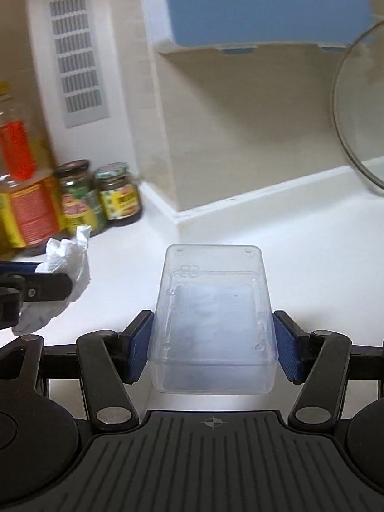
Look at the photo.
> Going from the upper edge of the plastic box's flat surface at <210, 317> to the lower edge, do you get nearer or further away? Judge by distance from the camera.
Nearer.
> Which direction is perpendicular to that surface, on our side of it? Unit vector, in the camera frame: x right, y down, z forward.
x=-0.01, y=-0.74, z=-0.67
